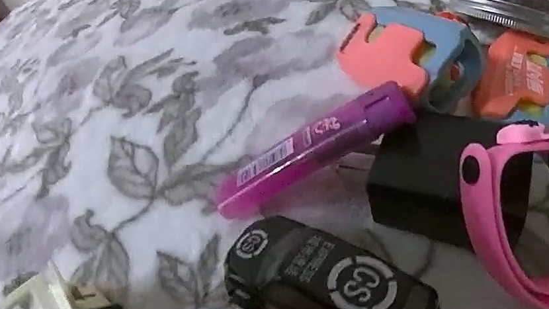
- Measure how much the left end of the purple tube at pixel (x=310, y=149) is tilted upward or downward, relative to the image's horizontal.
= Downward by 30 degrees.
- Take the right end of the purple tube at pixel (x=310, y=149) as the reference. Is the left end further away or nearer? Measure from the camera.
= Further away.
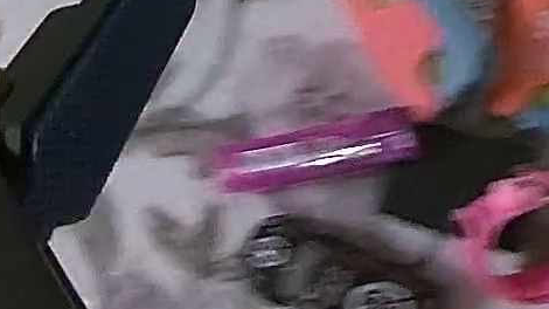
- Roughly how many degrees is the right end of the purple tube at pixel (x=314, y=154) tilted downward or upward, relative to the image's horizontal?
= Upward by 11 degrees.
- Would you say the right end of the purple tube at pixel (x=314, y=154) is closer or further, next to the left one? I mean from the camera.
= Closer.
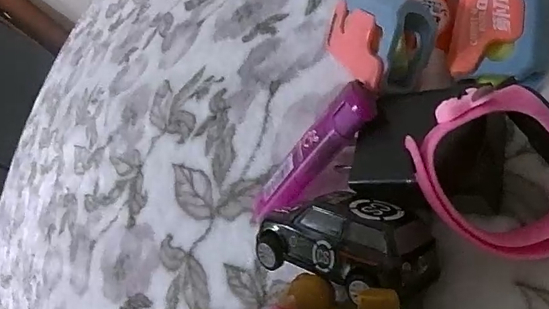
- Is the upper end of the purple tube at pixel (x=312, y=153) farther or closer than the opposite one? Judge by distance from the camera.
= Closer.
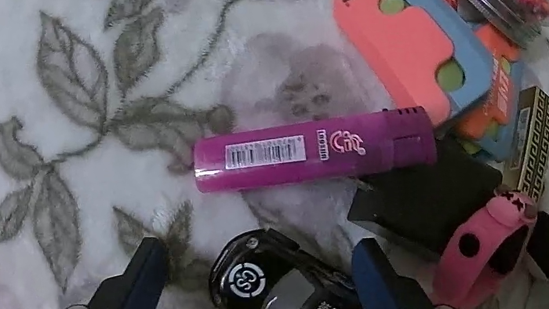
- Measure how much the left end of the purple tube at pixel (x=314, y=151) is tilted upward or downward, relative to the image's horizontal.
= Downward by 9 degrees.
